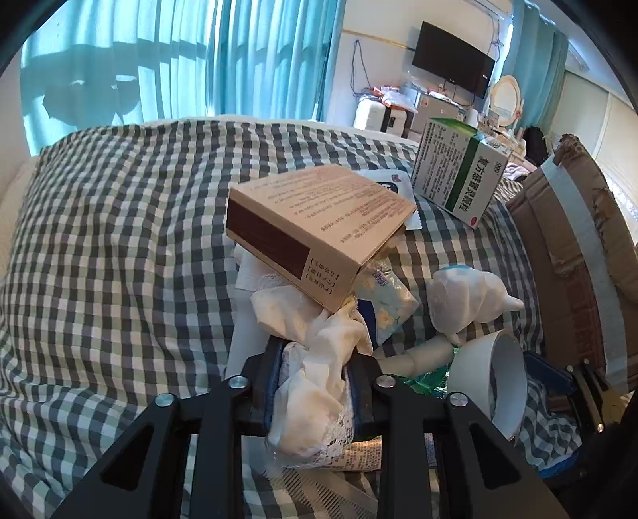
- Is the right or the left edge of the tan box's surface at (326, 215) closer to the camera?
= The left edge
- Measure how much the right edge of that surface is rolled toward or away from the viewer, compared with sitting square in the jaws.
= Away from the viewer by 13°
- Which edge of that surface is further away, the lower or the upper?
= The upper edge
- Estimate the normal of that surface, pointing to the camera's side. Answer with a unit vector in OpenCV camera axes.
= [0.26, -0.75, -0.61]
